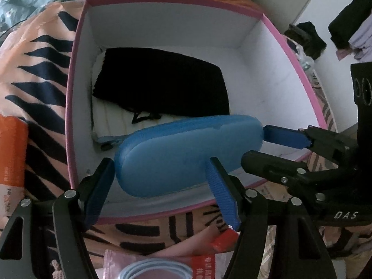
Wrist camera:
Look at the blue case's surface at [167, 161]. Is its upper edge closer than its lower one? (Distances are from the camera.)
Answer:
yep
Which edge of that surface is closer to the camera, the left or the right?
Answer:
left
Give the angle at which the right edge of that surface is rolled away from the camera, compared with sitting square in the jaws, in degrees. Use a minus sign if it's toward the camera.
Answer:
17
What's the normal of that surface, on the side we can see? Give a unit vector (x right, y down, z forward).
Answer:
[0.43, 0.20, -0.88]
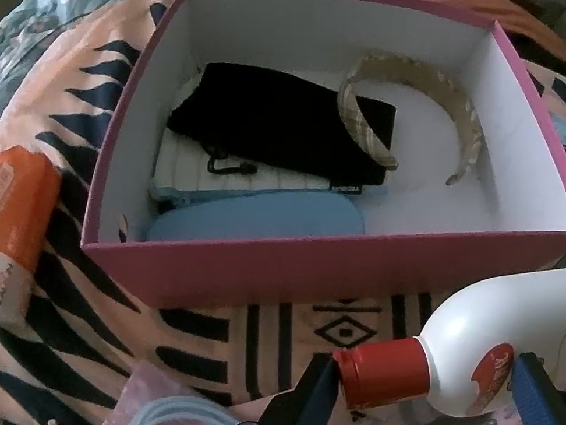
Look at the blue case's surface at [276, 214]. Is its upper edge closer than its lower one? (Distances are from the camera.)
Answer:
nope
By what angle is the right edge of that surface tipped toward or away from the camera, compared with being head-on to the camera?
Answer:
2° away
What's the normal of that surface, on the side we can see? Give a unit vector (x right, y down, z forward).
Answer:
[0.05, -0.51, -0.86]
